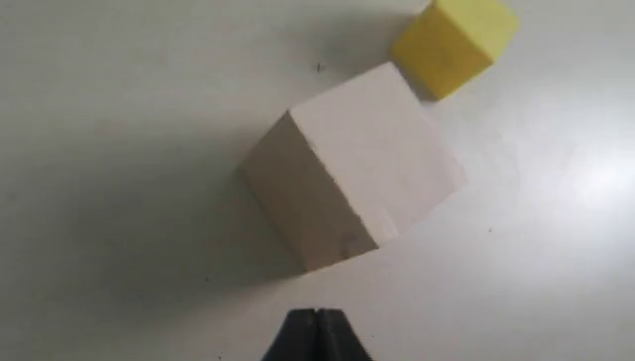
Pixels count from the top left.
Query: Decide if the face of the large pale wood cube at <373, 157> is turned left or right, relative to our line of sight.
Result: right
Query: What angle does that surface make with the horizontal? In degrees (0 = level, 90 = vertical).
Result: 3°
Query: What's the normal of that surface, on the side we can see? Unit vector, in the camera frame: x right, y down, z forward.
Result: [0.41, -0.32, -0.86]
